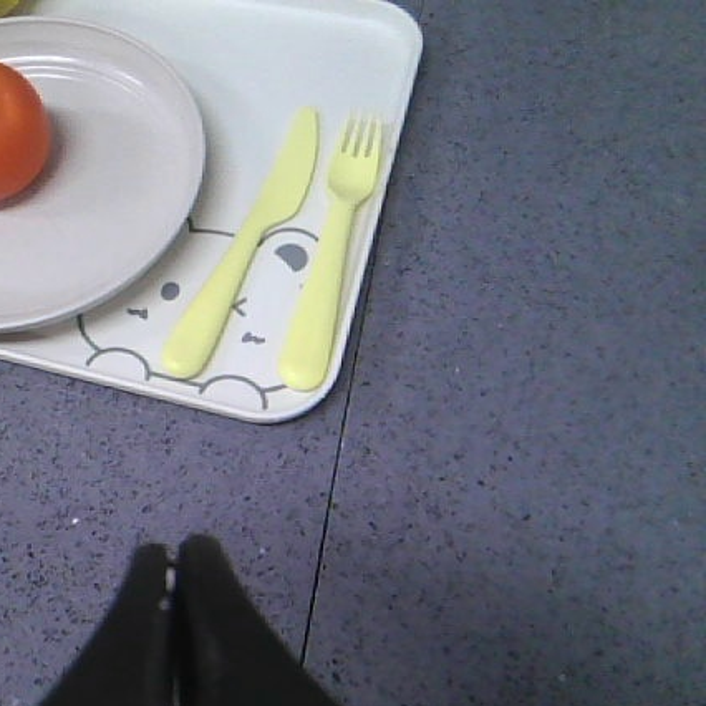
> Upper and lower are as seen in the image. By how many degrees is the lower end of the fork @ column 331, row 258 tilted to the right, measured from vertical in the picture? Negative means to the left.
-14
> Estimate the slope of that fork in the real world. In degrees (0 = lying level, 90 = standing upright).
1 deg
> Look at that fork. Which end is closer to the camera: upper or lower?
Lower
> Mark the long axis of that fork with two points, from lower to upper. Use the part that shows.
column 298, row 390 and column 366, row 118
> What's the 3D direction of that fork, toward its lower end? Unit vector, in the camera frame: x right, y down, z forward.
x=-0.18, y=0.85, z=-0.50
